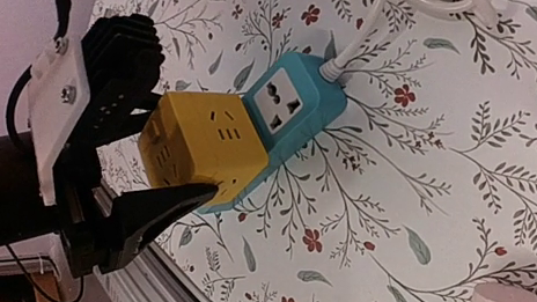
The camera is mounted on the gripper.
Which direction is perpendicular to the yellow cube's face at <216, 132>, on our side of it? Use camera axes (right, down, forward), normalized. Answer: [0.55, -0.52, -0.65]
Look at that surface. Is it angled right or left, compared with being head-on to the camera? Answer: Right.
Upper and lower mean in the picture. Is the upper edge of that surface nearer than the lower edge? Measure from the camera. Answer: No.
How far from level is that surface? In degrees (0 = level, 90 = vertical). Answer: 85°.
